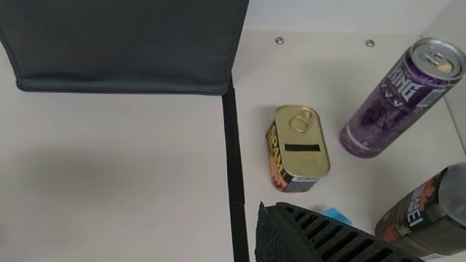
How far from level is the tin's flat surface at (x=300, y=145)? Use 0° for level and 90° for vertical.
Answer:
1°
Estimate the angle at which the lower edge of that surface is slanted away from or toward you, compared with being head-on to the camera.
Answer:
34° toward me
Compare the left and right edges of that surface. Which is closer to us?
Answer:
the left edge
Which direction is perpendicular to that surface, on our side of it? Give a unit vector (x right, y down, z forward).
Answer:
x=0.19, y=-0.56, z=-0.81
